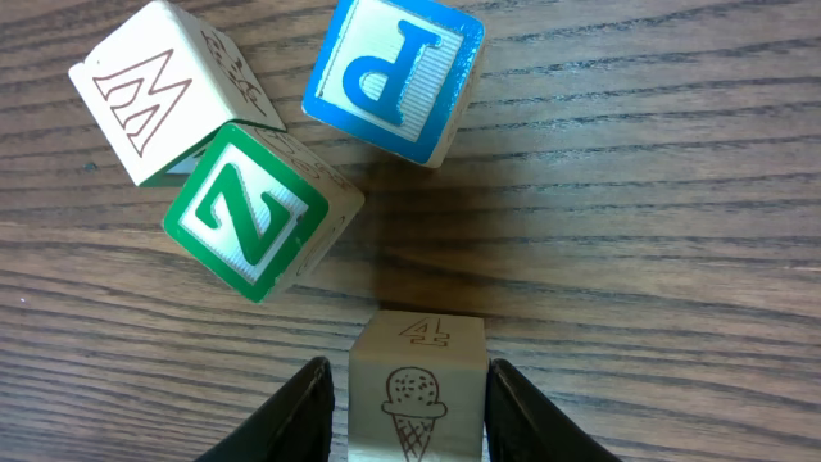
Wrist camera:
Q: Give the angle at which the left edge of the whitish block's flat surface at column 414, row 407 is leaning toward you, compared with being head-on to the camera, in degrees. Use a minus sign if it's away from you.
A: -7
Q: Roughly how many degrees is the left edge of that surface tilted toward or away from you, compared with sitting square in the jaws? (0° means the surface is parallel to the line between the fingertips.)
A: 7° away from me.
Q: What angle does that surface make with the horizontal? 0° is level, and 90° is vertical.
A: 4°.
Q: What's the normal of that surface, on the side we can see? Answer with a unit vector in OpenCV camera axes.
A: (-0.12, 0.05, -0.99)
